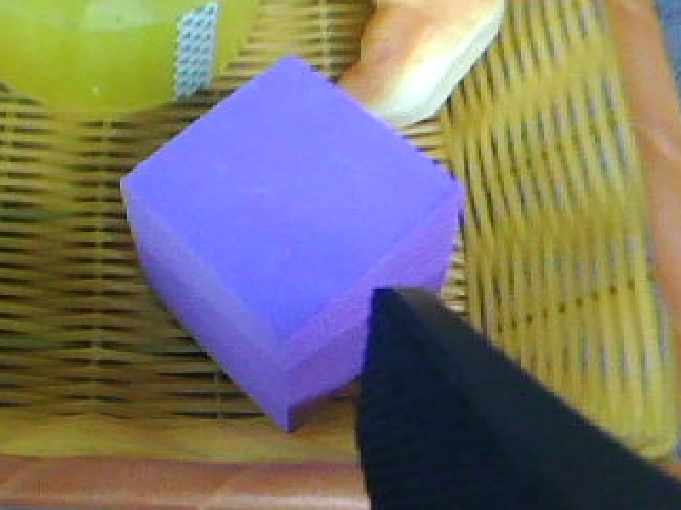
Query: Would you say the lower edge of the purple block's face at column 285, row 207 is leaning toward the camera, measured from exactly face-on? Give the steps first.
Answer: Normal (right, down, forward): x=0.04, y=-0.50, z=-0.87
Result: yep
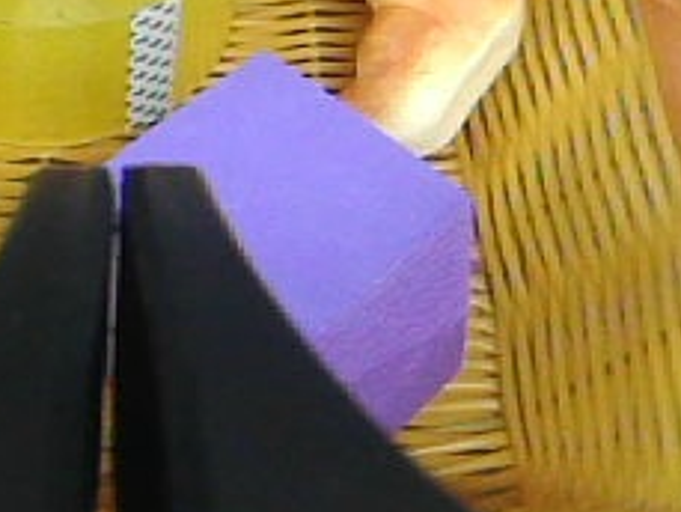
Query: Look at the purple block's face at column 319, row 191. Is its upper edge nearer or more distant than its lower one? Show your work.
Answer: Normal (right, down, forward): x=0.00, y=-0.62, z=-0.78
Result: more distant
